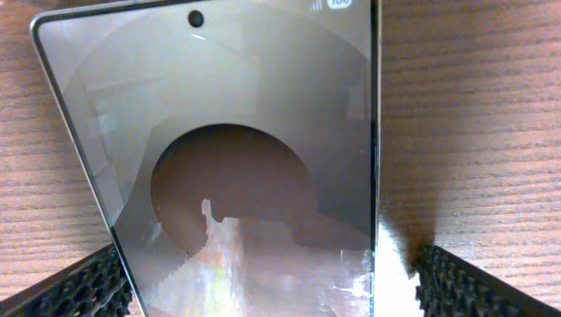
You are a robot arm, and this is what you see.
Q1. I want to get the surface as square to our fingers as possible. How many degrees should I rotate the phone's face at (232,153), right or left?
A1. turn it right by 1 degree

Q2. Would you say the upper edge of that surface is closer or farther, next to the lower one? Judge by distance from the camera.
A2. closer

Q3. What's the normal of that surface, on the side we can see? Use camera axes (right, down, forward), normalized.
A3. [-0.03, 0.37, -0.93]

